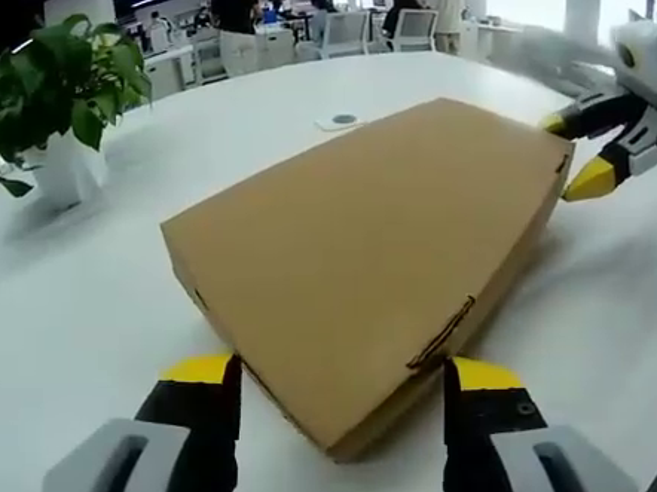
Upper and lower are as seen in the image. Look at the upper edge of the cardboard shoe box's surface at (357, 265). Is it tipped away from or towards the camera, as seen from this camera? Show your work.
Normal (right, down, forward): x=-0.08, y=-0.71, z=-0.70
Result: Away
